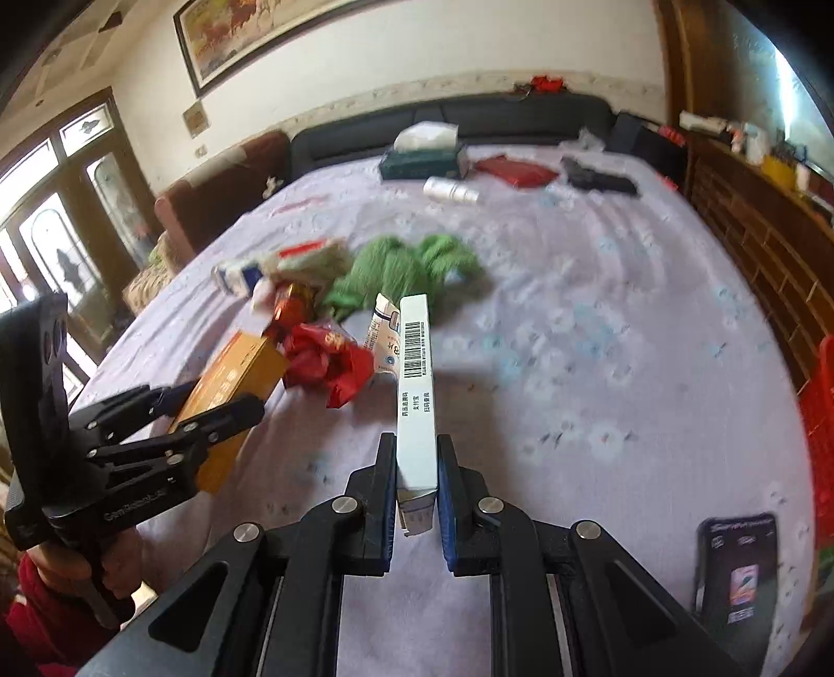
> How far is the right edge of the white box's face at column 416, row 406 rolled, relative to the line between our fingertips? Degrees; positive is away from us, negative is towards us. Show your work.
Normal (right, down, forward): x=-0.09, y=-0.73, z=-0.67
Line between the fingertips: x=1.00, y=0.00, z=0.02
Result: -6
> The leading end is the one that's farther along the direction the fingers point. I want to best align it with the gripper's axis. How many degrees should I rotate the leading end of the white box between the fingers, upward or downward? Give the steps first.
Ends: upper column 414, row 295; lower column 417, row 535
Axis, lower to upper (right, down, forward): x=-0.01, y=-0.69, z=0.72
Fingers: x=-0.02, y=-0.19, z=0.98
Result: Turn it downward by 33°.
